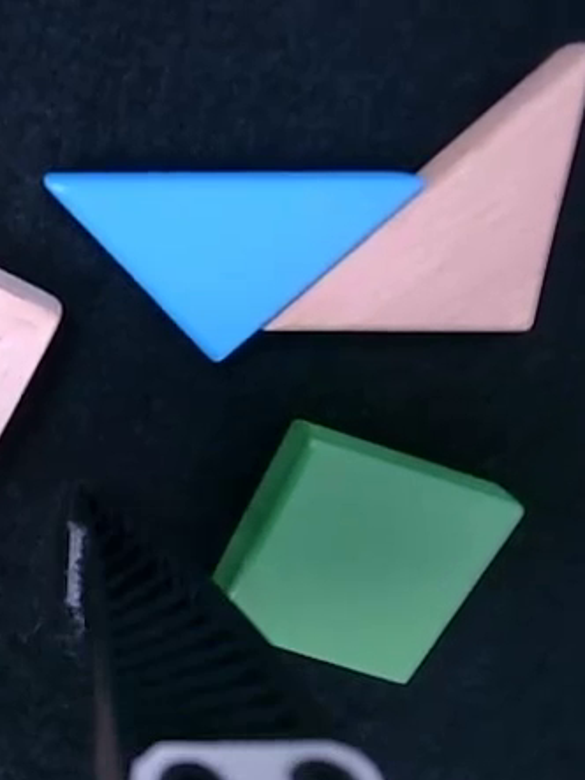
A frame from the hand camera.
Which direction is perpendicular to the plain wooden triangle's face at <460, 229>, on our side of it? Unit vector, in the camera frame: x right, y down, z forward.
x=0.27, y=0.39, z=-0.88
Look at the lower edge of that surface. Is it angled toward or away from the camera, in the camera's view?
Away
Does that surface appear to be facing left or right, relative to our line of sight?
Right
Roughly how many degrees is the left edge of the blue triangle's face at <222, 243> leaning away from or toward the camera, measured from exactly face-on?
10 deg toward
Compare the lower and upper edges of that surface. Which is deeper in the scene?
Lower
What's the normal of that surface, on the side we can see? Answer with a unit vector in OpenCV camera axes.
x=0.24, y=0.37, z=-0.90
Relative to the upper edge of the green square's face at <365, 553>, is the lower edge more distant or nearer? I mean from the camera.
More distant
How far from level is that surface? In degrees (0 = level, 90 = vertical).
1 deg
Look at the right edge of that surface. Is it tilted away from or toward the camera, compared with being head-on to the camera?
Away
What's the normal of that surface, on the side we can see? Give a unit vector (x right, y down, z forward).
x=0.27, y=0.36, z=-0.89
